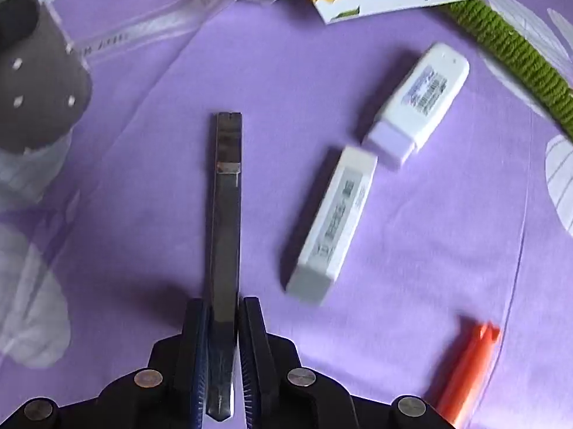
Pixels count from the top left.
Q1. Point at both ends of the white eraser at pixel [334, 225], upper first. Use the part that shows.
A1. [361, 149] and [304, 301]

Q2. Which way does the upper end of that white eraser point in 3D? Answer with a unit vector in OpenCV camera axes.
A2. [0.37, -0.87, 0.32]

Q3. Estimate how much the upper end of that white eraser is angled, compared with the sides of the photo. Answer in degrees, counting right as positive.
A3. 20

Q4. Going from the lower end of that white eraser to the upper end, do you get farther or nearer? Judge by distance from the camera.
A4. farther

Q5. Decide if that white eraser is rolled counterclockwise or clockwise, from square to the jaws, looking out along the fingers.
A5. clockwise

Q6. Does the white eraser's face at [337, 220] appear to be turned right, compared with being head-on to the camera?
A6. yes

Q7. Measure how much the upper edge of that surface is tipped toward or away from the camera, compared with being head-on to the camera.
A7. away by 20°

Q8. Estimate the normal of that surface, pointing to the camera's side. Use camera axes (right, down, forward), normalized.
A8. [0.07, -0.35, -0.94]

